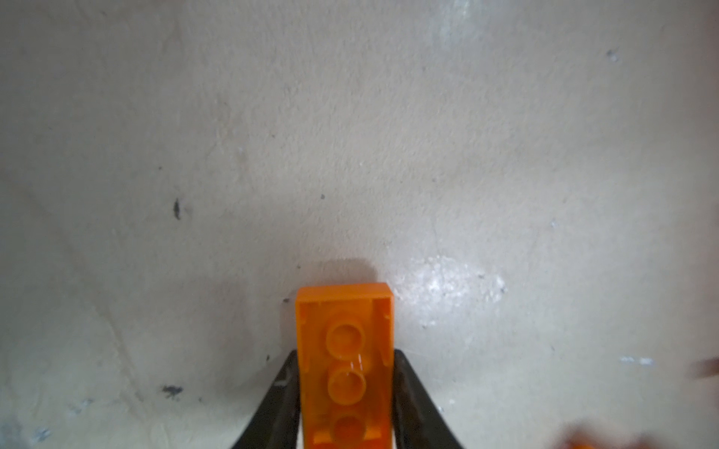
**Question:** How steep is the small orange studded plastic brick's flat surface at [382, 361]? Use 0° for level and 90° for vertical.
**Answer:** 4 degrees

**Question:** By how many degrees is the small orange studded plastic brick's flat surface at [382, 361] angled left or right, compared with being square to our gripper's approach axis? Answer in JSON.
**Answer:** {"direction": "right", "degrees": 3}

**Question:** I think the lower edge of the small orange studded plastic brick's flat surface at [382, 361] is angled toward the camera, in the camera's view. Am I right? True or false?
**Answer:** false

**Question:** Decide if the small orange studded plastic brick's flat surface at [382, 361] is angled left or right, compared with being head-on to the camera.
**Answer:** right

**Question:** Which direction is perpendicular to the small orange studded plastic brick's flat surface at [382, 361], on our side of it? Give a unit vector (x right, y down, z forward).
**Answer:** [0.11, 0.11, -0.99]

